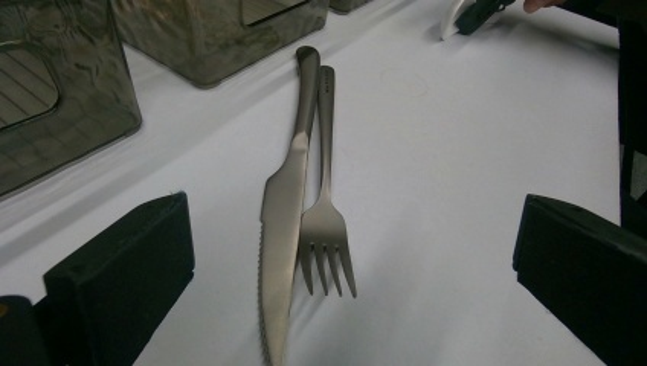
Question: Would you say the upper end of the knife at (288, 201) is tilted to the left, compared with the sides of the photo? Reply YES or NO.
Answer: NO

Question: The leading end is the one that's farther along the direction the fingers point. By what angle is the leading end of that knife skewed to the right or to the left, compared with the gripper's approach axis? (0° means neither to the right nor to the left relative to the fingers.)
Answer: Right by 5°.

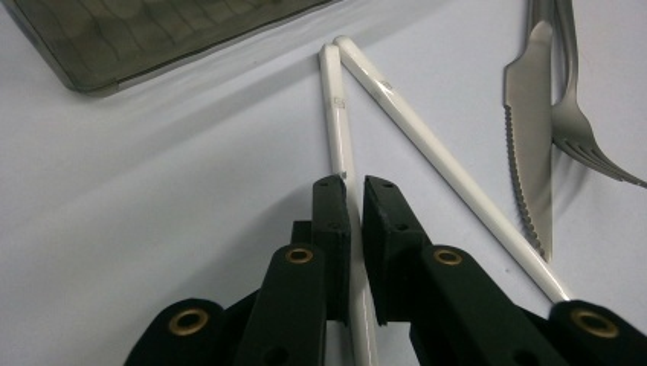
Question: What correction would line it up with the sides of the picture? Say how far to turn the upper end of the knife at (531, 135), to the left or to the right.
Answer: Turn it left by 1°.

